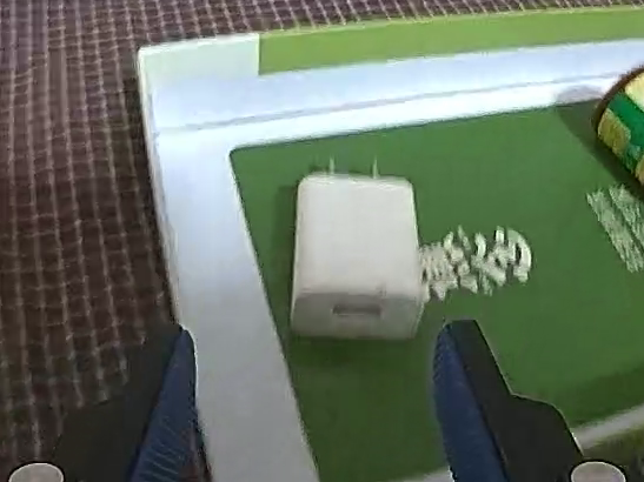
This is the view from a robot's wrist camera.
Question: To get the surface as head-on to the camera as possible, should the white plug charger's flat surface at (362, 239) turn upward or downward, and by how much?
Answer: turn it downward by 38 degrees

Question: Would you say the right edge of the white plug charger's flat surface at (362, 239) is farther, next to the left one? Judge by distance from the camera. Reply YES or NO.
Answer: YES

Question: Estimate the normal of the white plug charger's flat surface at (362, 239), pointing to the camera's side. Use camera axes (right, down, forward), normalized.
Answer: x=0.14, y=-0.61, z=-0.78

